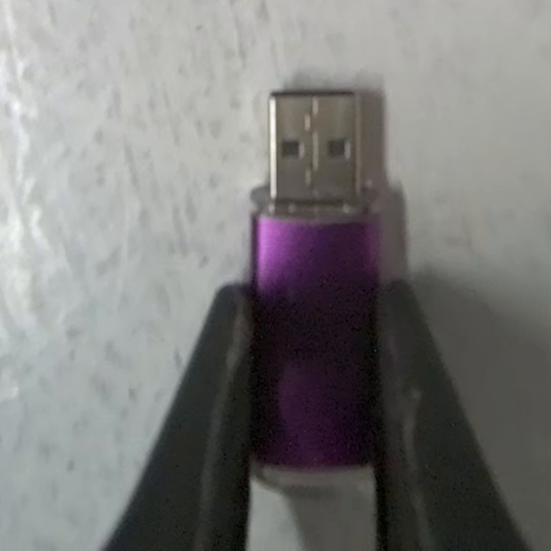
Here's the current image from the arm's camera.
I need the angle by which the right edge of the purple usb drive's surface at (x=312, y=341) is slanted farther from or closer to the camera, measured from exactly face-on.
0 deg
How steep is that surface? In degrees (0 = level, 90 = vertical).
5 deg
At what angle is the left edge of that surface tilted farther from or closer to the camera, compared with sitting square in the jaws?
0 deg
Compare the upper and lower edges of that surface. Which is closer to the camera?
the upper edge
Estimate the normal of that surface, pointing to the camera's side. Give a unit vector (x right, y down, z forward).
x=-0.05, y=0.35, z=-0.94
